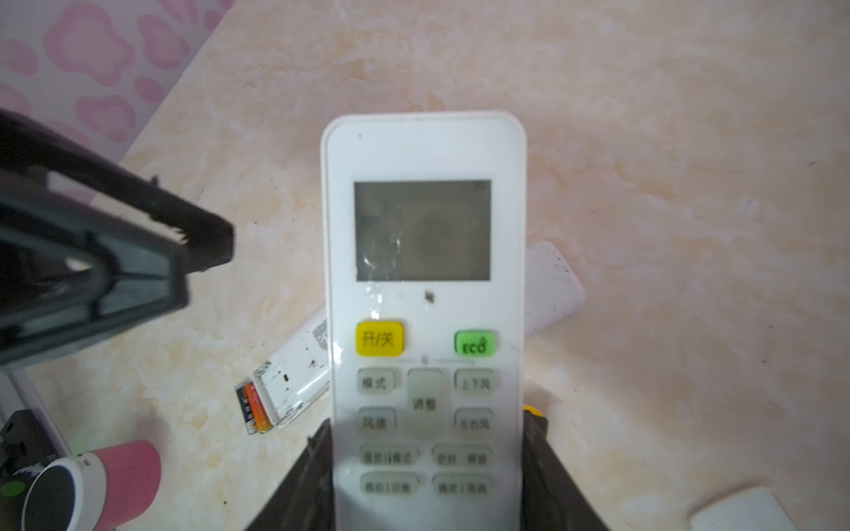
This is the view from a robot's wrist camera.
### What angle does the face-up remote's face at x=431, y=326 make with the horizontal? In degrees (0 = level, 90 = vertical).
23 deg.

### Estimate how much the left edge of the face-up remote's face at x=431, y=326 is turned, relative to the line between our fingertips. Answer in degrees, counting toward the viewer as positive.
-2

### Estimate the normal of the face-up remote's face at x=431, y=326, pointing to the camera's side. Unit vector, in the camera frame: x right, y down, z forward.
x=-0.01, y=0.05, z=-1.00

